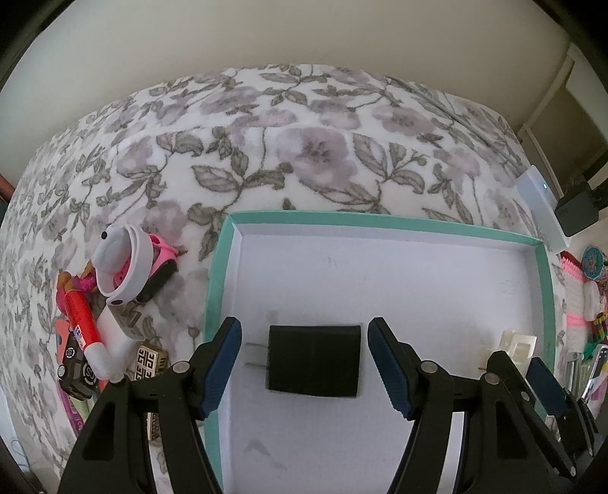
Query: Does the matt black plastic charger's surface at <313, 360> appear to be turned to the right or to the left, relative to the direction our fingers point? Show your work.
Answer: Normal (right, down, forward): (-0.34, -0.38, -0.86)
Fingers: (-0.02, -0.21, 0.98)
Result: Left.
